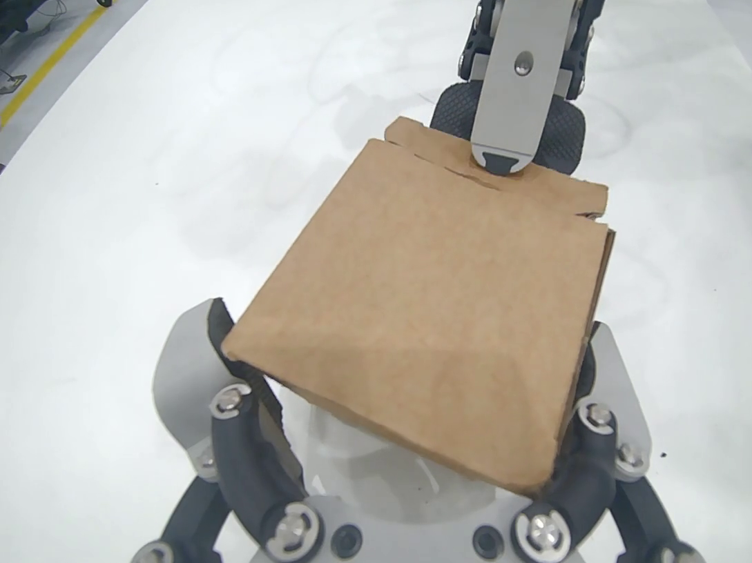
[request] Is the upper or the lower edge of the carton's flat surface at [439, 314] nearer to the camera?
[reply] the lower edge
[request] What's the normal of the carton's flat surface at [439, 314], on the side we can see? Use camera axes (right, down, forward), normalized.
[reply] x=-0.10, y=-0.45, z=-0.89
